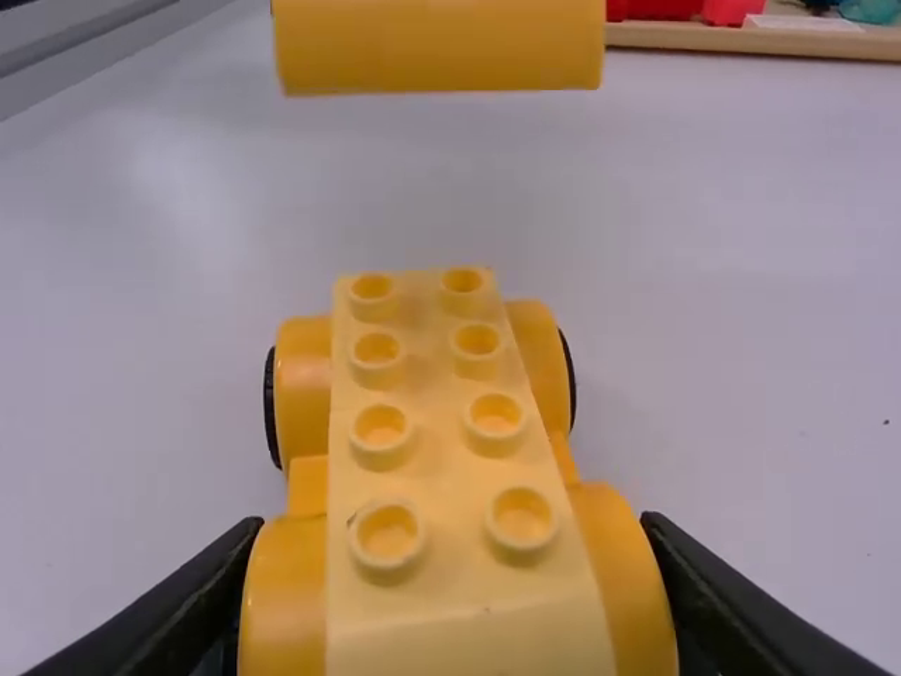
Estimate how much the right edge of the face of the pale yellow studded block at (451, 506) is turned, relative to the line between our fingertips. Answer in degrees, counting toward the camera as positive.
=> -2
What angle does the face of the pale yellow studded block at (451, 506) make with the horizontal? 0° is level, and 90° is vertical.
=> 1°
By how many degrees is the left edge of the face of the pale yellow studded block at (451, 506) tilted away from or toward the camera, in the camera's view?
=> 1° toward
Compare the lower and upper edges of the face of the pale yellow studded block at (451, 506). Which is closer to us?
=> lower
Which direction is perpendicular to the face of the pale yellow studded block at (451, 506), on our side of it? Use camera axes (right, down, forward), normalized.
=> [0.01, -0.74, -0.67]
